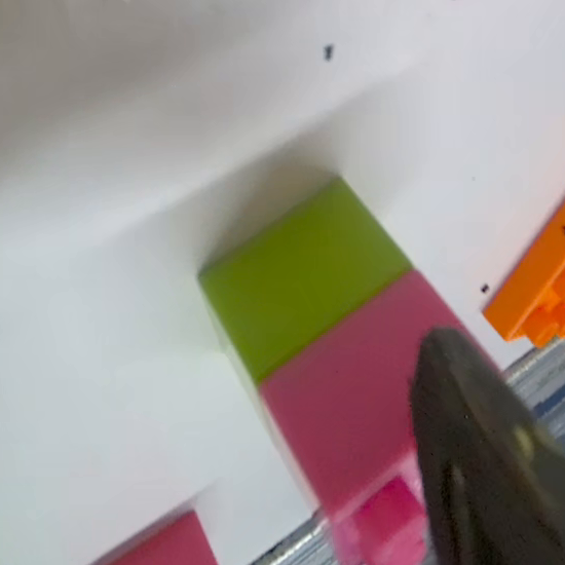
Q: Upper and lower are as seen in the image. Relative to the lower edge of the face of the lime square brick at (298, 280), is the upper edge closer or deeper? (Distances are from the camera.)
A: Deeper
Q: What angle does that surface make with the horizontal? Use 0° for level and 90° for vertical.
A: 87 deg
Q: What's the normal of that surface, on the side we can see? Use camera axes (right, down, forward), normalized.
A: x=-0.15, y=-0.34, z=-0.93
